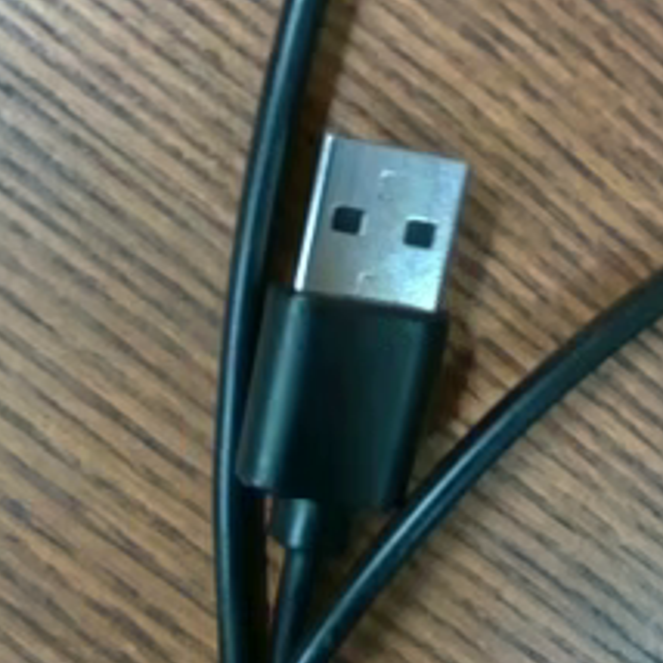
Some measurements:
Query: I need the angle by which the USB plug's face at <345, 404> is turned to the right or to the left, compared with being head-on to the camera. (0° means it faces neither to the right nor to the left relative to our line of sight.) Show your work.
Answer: Normal (right, down, forward): [0.06, 0.11, -0.99]
Result: 4° right
